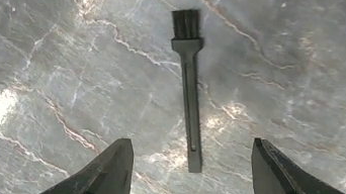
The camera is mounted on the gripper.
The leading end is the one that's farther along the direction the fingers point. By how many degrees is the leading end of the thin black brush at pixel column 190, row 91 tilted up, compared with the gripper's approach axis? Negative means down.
62

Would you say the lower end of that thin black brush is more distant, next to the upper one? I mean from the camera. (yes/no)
Yes

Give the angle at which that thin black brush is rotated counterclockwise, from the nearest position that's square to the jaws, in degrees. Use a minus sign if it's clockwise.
3

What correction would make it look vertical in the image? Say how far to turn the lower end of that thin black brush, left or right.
Turn it left by 3°

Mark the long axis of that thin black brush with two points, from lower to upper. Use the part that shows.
column 195, row 172 and column 185, row 10

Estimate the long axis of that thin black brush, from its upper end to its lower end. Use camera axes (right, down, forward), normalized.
x=0.07, y=0.93, z=0.37

